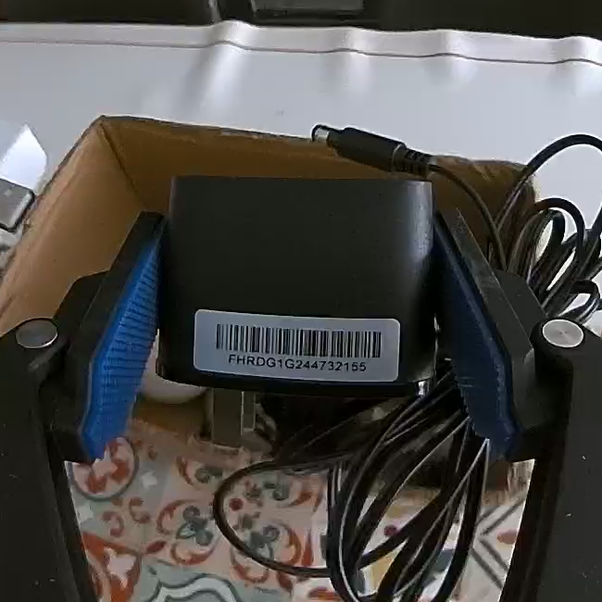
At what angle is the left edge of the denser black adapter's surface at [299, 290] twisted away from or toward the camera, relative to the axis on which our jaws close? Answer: Away by 5°.
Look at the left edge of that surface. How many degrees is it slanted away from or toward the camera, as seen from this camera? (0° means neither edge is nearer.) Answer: Away by 5°.
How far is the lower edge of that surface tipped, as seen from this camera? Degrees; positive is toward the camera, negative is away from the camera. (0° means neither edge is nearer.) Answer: -1
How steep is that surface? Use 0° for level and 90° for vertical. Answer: 27°.
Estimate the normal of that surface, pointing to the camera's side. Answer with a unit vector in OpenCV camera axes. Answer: (-0.08, 0.04, -1.00)
